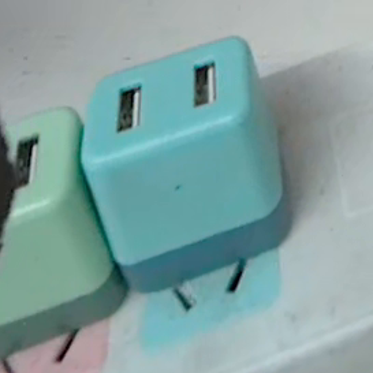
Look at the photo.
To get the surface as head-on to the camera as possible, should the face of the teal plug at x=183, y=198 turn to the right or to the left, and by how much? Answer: Turn it left by 6°.
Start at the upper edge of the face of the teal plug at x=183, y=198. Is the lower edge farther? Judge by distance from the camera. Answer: Yes.
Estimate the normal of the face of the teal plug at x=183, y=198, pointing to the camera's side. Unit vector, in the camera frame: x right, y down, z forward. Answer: [0.07, 0.76, -0.65]
